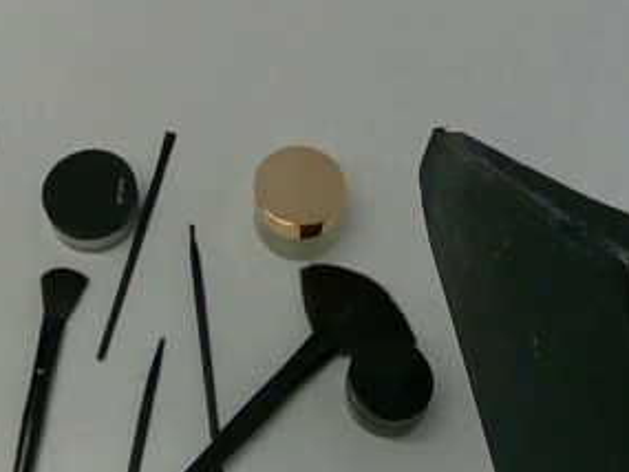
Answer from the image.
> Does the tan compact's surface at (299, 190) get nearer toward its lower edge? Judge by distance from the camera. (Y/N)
Y
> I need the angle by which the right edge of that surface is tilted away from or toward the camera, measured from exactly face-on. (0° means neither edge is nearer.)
2 degrees away from the camera
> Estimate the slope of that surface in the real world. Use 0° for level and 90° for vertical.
4 degrees
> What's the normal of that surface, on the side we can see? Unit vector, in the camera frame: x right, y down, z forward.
[0.05, -0.37, -0.93]
